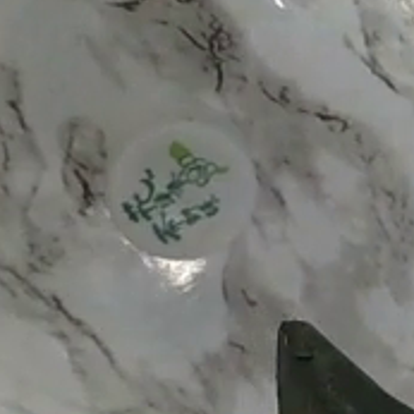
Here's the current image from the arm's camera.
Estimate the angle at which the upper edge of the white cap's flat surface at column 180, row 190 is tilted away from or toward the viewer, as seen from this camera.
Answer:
21° toward the viewer.
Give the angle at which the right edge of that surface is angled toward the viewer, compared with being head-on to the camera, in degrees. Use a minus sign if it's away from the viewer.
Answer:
-2
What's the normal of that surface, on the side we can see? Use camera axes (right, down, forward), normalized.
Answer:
x=0.06, y=0.38, z=-0.92
